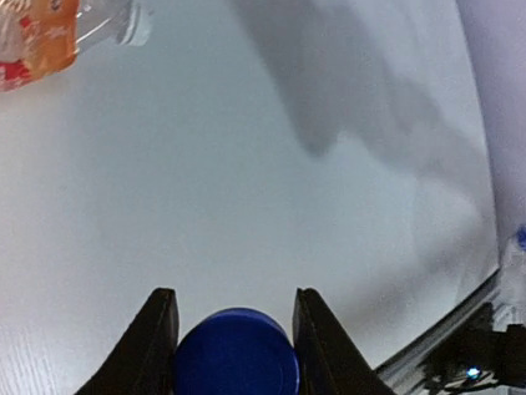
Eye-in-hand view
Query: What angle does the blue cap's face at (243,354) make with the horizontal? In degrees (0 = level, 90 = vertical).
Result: 43 degrees
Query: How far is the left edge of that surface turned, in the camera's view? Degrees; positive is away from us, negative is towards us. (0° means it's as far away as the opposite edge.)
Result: -2
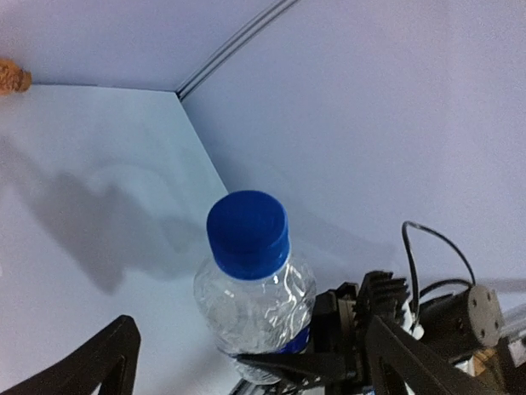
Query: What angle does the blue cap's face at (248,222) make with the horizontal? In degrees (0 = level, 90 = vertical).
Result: 54 degrees
